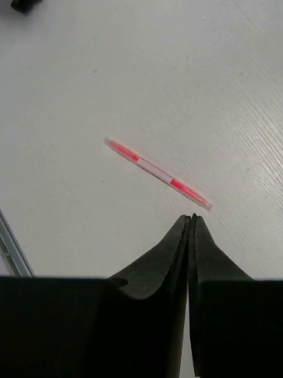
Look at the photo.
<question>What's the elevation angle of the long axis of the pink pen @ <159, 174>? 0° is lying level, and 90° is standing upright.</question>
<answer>0 degrees</answer>
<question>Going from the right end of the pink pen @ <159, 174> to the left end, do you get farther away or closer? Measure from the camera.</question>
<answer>farther away</answer>
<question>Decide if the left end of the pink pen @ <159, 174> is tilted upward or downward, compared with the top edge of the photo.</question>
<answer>up</answer>
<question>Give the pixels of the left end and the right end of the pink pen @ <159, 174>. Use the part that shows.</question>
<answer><105, 139> and <211, 207></answer>
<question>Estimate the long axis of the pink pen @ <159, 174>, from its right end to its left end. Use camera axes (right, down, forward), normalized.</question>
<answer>[-0.76, -0.51, 0.40]</answer>
